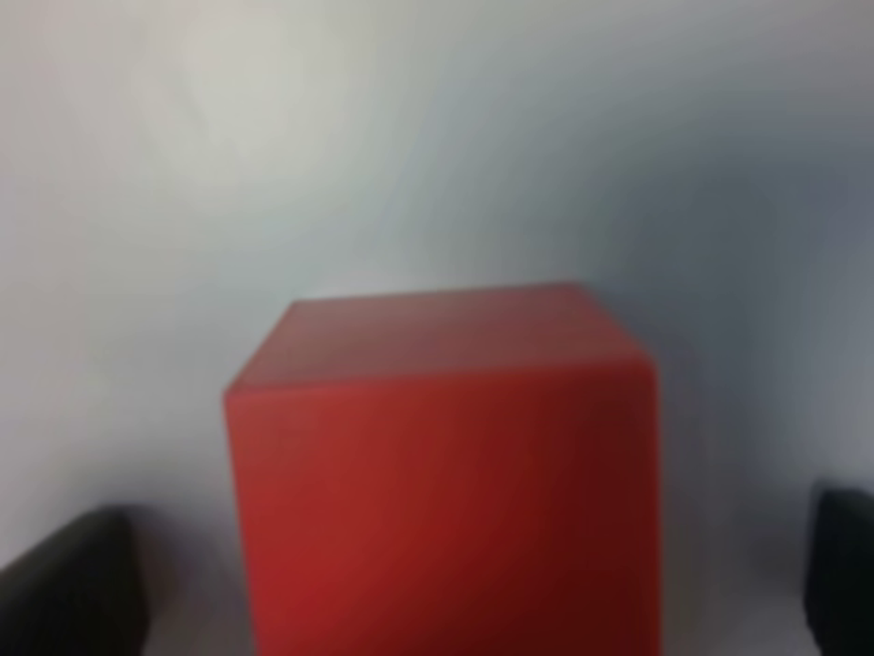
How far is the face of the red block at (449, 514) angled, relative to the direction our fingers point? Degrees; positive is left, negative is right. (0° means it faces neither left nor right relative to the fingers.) -3
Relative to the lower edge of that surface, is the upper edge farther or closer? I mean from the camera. closer
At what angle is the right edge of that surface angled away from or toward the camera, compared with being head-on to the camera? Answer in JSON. {"direction": "away", "degrees": 5}
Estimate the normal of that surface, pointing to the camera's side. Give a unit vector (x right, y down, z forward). (0.06, 0.24, -0.97)
